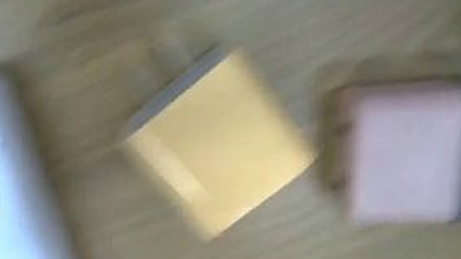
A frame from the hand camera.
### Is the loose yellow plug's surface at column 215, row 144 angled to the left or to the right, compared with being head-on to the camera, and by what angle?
7 degrees right

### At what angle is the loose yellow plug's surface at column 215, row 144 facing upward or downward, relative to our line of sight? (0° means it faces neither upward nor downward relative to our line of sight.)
15 degrees down

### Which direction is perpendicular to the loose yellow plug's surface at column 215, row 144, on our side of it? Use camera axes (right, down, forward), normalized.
[0.14, 0.23, -0.96]

